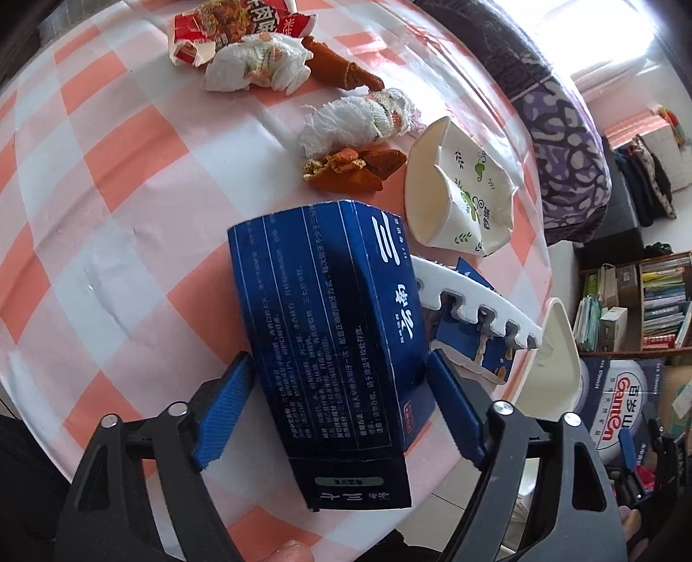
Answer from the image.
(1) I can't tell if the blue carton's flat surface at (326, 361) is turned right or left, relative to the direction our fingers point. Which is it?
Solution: Left
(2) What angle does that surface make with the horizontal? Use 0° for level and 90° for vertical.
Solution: 35°
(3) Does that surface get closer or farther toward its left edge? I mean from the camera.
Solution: Farther
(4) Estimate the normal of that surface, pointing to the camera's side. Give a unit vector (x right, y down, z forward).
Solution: [-0.18, 0.05, -0.98]
